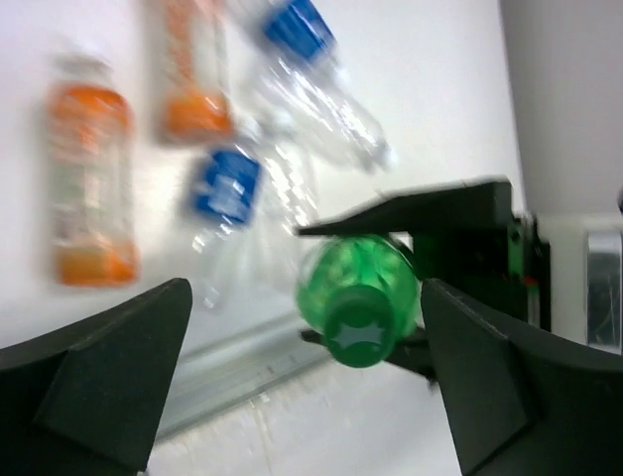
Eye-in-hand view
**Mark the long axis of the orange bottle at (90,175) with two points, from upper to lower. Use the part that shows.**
(80,51) and (99,287)

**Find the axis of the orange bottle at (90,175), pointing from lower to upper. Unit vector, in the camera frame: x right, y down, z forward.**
[-0.09, -1.00, 0.02]

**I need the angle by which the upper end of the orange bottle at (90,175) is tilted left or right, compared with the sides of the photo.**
Left by 5 degrees.

